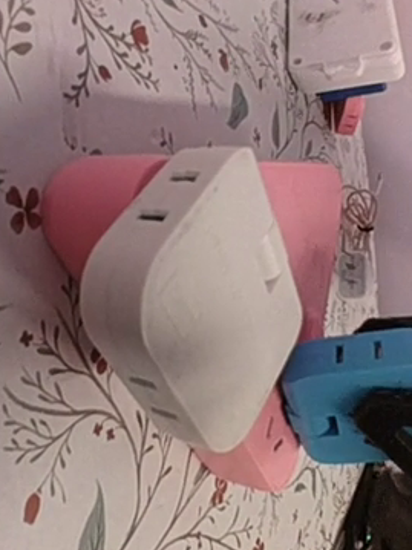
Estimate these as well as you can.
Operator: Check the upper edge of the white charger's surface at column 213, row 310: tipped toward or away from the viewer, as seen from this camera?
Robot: toward the viewer
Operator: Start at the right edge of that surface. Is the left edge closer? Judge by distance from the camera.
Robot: yes
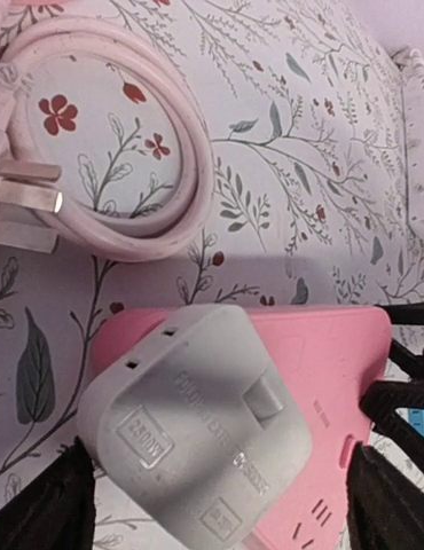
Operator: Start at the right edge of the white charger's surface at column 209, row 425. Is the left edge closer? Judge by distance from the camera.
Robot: yes
